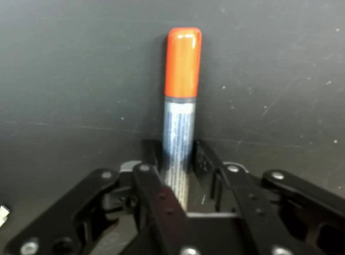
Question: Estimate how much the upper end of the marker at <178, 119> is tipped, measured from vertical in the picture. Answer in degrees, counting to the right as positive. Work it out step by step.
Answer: Ends: upper <183, 27>; lower <174, 209>
Result: 3

